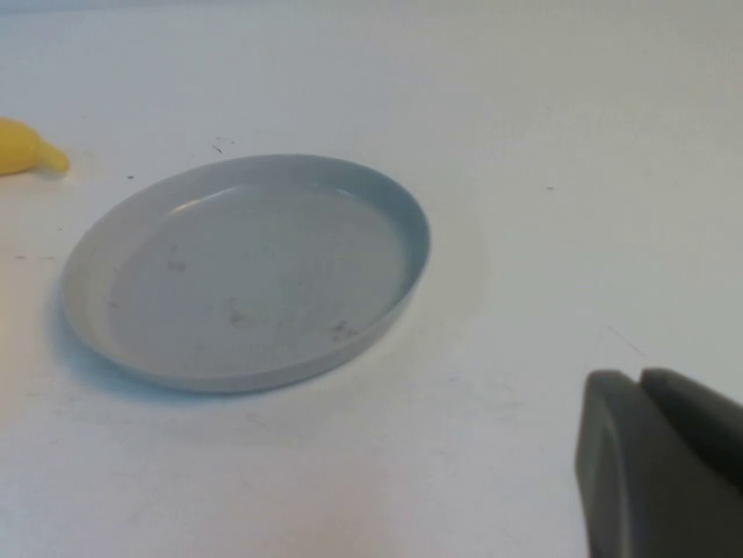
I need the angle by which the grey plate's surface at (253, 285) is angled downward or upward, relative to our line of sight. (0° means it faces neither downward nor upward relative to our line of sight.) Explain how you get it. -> Normal (right, down, forward): (-0.09, -0.76, -0.65)
Result: 50° up
